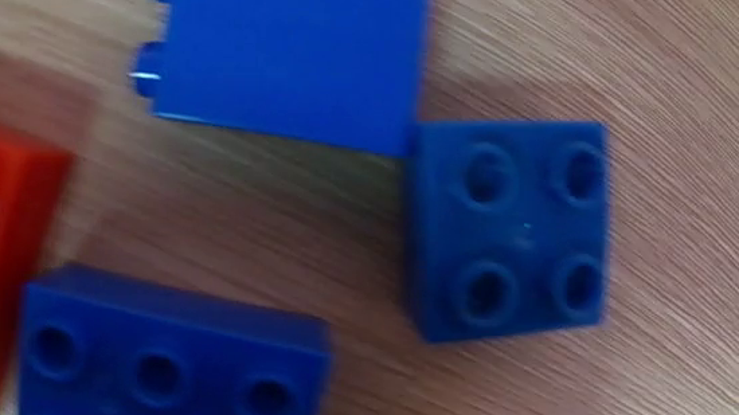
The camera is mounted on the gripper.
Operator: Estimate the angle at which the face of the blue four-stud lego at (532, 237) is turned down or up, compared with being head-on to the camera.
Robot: down by 6°
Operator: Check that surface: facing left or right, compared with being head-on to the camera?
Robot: right
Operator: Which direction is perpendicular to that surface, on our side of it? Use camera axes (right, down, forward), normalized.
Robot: (0.13, 0.05, -0.99)
